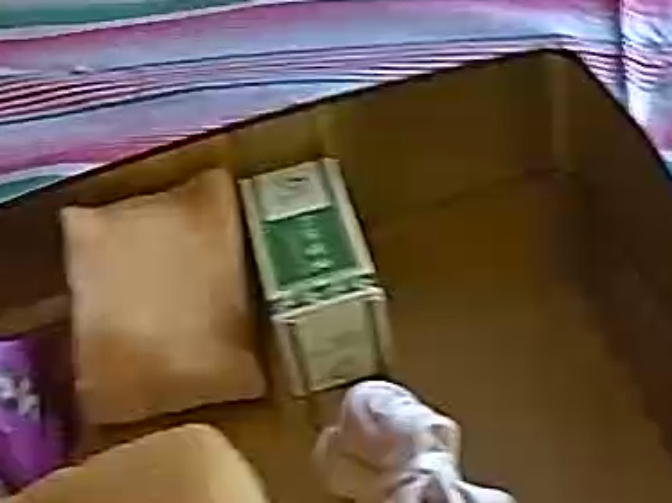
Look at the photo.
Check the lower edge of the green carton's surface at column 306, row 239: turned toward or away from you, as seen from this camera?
toward me

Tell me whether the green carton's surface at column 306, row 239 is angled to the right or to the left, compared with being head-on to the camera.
to the left

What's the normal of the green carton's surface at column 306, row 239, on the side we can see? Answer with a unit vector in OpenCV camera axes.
x=-0.15, y=-0.76, z=-0.63

